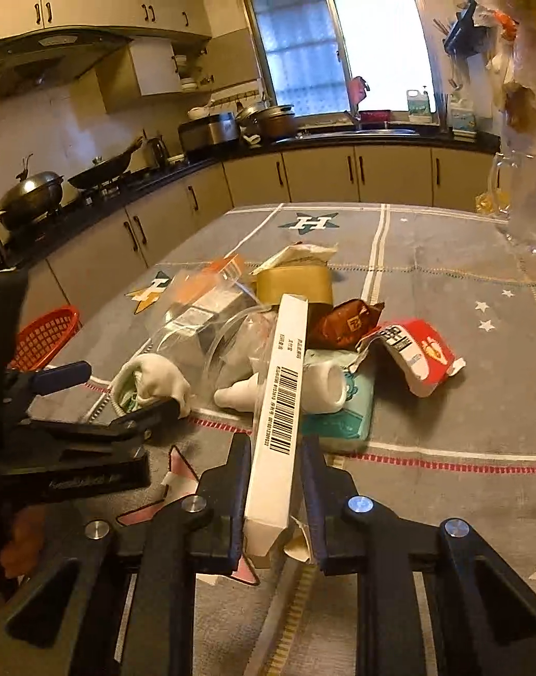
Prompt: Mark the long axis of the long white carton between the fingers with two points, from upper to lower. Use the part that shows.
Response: (294, 295) and (261, 557)

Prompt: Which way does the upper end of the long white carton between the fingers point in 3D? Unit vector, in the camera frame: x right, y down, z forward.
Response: (0.13, -0.69, 0.71)

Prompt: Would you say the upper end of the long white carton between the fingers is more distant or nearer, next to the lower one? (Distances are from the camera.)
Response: More distant

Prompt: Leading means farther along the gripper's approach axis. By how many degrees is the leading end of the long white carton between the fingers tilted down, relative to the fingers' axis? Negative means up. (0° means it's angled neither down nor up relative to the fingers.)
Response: -33

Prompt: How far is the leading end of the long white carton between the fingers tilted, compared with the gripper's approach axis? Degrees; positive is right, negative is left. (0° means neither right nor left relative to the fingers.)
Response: 8

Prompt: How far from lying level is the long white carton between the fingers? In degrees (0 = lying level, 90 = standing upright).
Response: 4°

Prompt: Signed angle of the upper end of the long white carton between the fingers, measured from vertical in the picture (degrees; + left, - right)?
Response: -7

